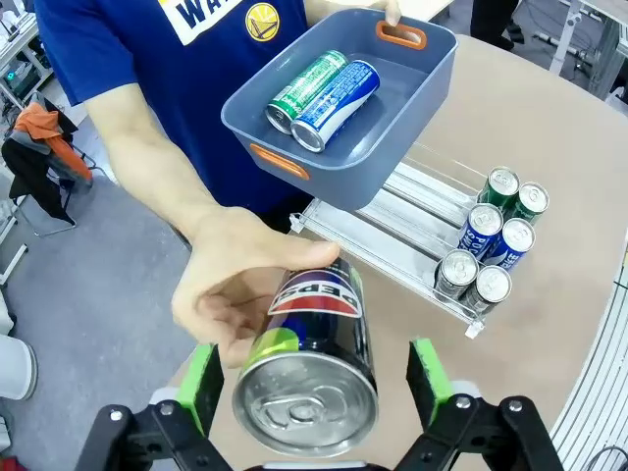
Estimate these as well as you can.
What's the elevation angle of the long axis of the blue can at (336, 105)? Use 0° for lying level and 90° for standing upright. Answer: 1 degree
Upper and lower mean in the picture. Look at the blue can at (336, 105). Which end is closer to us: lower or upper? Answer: The lower end
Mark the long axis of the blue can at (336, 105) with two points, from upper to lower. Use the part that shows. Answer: (372, 67) and (300, 143)
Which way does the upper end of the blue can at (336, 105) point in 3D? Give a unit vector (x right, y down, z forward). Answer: [0.60, -0.77, 0.22]
